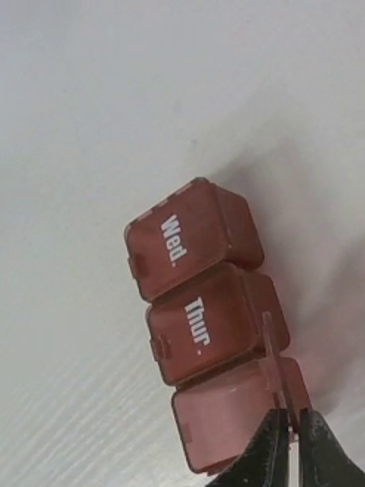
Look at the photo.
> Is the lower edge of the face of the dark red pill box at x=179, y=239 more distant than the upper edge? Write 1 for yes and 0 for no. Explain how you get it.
Normal (right, down, forward): x=-0.58, y=-0.14, z=-0.80
Result: 0
